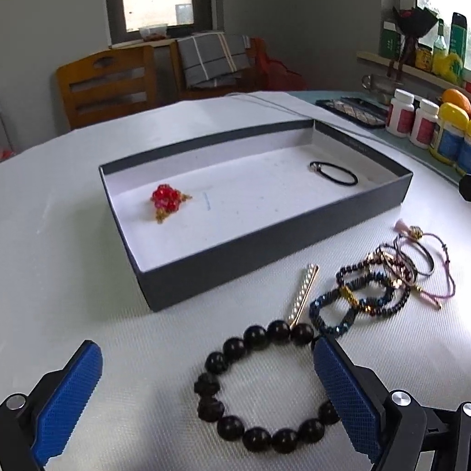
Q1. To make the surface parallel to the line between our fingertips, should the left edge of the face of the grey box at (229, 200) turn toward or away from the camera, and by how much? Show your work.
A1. Normal (right, down, forward): [0.01, -0.75, -0.67]
Line between the fingertips: [0.99, 0.01, 0.11]
Result: turn it toward the camera by 4°

